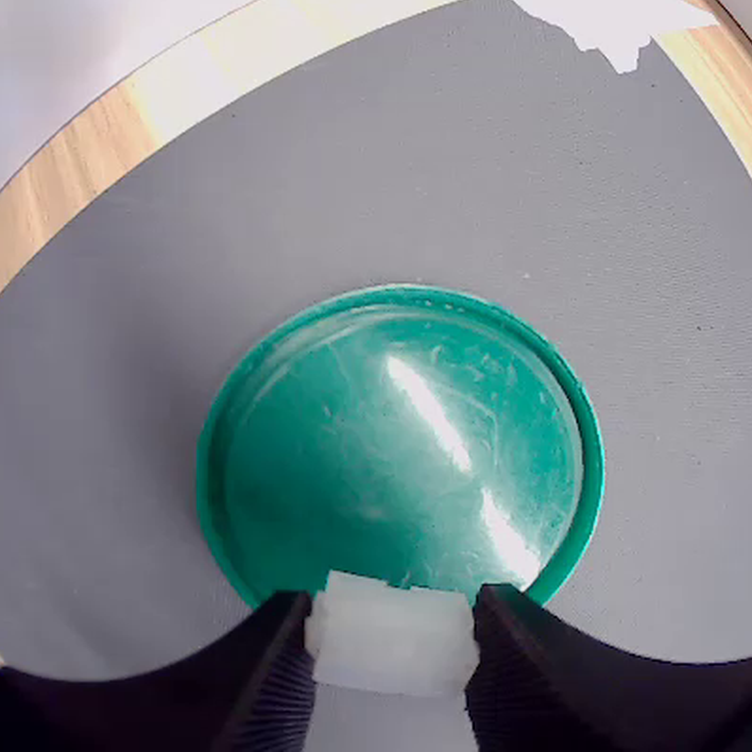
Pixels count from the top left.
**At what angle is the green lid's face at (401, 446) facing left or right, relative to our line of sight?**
right by 6°

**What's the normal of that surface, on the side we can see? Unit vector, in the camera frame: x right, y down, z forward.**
x=0.06, y=0.00, z=-1.00

